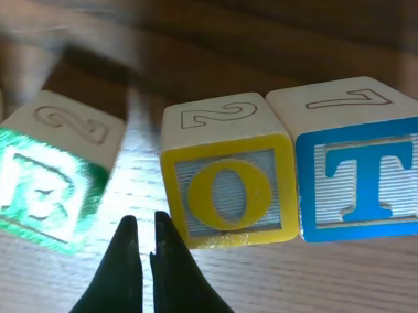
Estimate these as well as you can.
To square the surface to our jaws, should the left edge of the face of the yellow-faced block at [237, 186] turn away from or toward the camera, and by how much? Turn it 5° toward the camera
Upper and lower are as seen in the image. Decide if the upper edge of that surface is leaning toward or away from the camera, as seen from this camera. Toward the camera
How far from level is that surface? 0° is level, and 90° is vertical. 5°
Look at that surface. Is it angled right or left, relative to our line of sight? Right
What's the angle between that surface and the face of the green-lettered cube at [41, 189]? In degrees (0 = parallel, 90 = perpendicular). 1°
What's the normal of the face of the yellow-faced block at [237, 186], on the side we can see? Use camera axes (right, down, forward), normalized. x=0.10, y=0.38, z=-0.92
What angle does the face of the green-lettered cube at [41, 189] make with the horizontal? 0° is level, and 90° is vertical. 5°
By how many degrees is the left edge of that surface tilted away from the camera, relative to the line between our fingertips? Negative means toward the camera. 5
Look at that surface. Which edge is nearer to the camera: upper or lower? The upper edge
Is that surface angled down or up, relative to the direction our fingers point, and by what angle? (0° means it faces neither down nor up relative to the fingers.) 8° up
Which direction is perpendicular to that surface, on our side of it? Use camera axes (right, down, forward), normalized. x=0.09, y=0.39, z=-0.92
